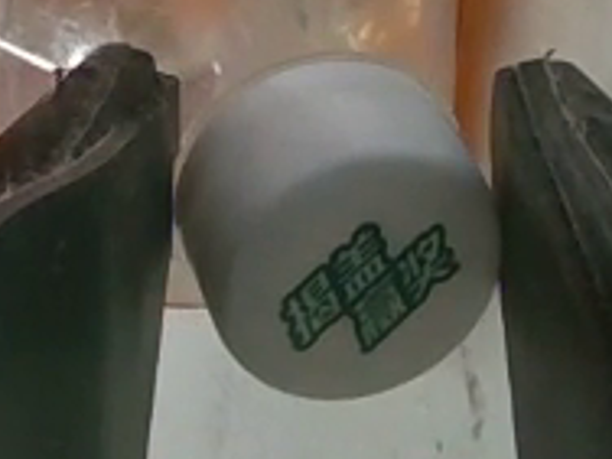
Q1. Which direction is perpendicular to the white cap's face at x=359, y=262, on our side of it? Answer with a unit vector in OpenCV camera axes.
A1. [0.22, 0.35, -0.91]

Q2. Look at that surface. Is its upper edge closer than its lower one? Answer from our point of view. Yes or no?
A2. yes

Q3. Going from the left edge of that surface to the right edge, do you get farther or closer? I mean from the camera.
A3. farther

